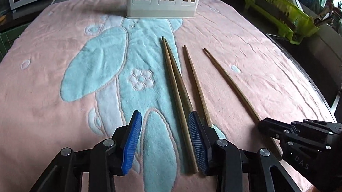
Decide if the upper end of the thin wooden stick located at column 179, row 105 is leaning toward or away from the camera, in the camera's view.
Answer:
Away
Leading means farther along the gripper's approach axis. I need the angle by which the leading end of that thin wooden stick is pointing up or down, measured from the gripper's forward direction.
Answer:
33° up
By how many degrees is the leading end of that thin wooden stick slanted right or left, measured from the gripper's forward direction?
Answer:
10° left
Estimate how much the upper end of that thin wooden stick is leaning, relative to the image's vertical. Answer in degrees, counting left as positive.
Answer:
14
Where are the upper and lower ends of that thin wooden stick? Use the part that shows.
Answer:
column 162, row 37 and column 195, row 173
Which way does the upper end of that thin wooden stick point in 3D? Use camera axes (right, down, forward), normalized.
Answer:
x=-0.18, y=-0.82, z=0.55
